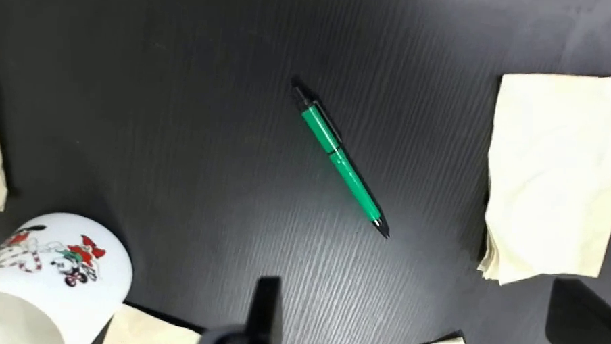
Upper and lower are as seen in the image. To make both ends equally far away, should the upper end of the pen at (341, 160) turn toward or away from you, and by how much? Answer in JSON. {"turn": "away", "degrees": 18}
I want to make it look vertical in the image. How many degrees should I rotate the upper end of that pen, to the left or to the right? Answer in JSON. {"turn": "right", "degrees": 31}
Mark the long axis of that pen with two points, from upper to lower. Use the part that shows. (293, 80) and (387, 238)
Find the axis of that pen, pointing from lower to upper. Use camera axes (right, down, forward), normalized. [-0.52, -0.81, -0.28]
